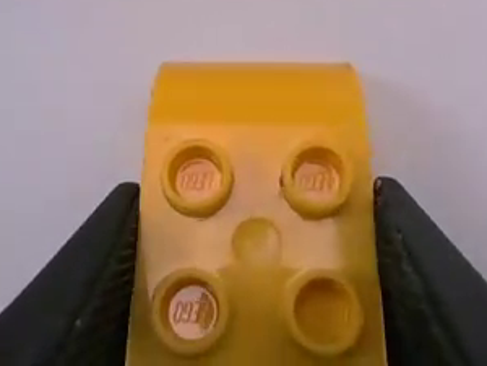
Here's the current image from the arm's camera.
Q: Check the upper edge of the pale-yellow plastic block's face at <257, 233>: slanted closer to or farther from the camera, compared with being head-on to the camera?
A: farther
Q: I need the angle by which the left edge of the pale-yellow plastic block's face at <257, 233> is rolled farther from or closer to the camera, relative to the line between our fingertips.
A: 0 deg
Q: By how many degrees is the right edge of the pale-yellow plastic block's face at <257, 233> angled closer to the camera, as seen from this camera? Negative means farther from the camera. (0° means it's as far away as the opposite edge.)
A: 1
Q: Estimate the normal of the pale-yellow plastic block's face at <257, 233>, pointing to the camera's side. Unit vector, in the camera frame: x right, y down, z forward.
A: (-0.03, -0.21, -0.98)
